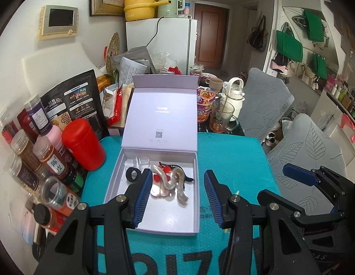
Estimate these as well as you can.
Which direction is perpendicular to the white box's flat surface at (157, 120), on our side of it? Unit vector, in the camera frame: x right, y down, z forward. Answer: x=0.01, y=-0.33, z=-0.94
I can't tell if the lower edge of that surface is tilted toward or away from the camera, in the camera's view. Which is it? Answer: Toward.
